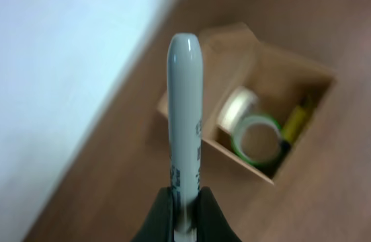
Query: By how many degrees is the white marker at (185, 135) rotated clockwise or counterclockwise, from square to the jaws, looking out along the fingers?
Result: 0 degrees
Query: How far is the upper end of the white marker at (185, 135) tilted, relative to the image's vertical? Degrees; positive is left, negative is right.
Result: 0
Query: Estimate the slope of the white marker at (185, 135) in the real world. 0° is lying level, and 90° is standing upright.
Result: 29 degrees
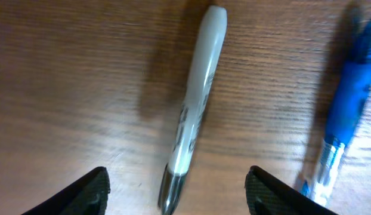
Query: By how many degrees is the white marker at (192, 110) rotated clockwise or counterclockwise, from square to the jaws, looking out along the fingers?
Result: 11 degrees clockwise
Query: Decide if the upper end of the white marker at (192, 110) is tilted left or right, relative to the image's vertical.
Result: Right
